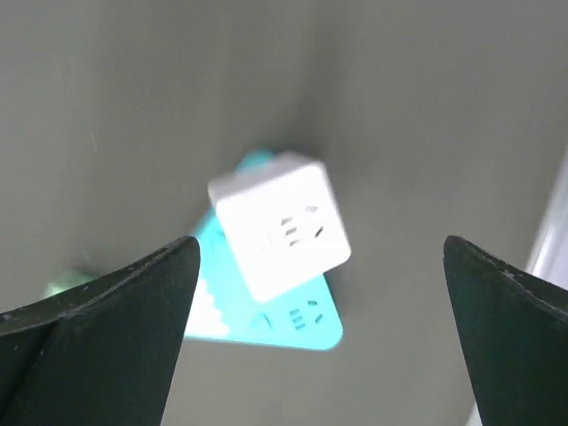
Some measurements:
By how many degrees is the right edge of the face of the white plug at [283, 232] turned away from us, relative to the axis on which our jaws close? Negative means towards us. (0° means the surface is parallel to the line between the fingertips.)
17
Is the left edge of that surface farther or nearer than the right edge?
Nearer
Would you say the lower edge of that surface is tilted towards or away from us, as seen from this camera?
Away
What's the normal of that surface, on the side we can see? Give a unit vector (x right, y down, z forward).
(0.19, 0.26, -0.95)
